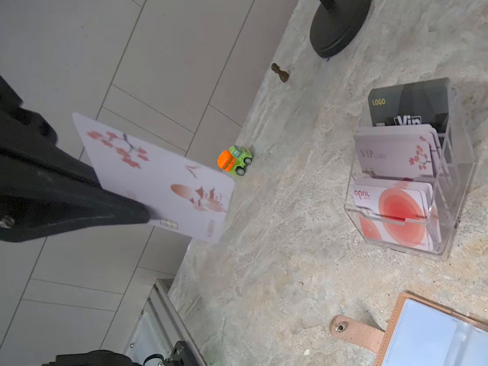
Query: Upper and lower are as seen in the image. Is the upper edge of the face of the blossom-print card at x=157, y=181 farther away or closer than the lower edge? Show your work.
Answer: Normal (right, down, forward): [-0.15, 0.58, -0.80]
Result: Closer
